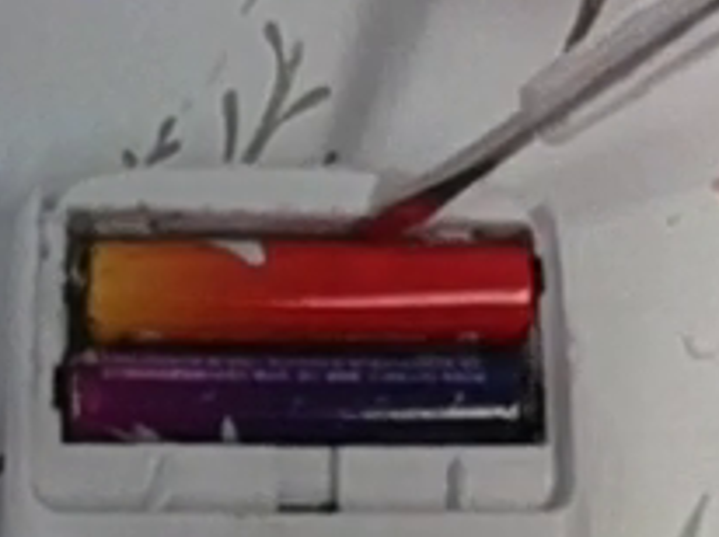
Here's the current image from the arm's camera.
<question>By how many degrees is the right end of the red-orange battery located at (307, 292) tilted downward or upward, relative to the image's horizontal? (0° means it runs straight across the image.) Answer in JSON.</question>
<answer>{"direction": "down", "degrees": 1}</answer>
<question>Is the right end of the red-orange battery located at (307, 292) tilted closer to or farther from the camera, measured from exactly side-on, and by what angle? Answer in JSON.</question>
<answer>{"direction": "farther", "degrees": 6}</answer>
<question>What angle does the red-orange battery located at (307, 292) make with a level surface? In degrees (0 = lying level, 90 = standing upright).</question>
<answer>2°</answer>
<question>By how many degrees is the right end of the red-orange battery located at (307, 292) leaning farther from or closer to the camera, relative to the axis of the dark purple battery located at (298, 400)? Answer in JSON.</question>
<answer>{"direction": "closer", "degrees": 1}</answer>
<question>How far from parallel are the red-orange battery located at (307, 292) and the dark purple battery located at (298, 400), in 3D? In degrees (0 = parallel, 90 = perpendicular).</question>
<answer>2°</answer>
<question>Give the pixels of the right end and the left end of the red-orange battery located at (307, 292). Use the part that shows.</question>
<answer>(535, 296) and (78, 290)</answer>
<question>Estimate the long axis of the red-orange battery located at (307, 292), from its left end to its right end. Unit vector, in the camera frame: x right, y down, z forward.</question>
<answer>[0.99, 0.02, 0.15]</answer>
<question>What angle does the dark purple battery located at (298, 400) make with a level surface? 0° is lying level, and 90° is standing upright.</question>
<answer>1°</answer>
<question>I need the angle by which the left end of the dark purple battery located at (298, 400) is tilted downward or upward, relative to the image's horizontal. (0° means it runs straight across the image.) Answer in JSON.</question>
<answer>{"direction": "none", "degrees": 0}</answer>
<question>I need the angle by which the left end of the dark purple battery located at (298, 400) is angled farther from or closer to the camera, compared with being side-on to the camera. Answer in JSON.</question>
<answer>{"direction": "closer", "degrees": 7}</answer>
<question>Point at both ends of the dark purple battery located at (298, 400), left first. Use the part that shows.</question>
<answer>(60, 401) and (536, 398)</answer>
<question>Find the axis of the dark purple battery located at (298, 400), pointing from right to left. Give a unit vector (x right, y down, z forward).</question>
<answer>[-0.98, -0.01, -0.18]</answer>
